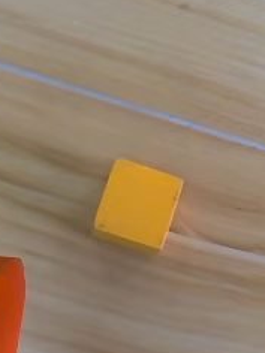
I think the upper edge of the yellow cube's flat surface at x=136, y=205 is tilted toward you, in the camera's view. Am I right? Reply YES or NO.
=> NO
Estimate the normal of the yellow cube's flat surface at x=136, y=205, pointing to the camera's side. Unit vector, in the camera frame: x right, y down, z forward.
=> (0.03, -0.23, -0.97)
